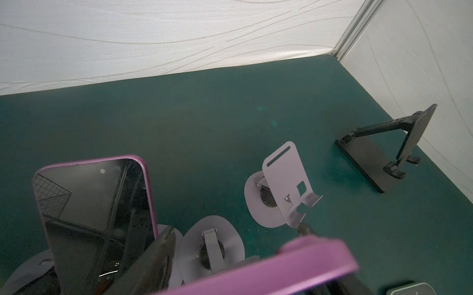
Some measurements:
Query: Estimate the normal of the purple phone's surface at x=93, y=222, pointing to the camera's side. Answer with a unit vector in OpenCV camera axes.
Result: x=0.31, y=0.17, z=-0.94
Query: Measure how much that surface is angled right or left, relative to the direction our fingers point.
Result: right by 17 degrees
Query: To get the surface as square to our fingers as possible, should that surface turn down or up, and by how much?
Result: turn it down by 18 degrees
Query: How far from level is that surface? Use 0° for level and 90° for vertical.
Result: 40 degrees
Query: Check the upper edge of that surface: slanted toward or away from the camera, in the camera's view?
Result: toward the camera
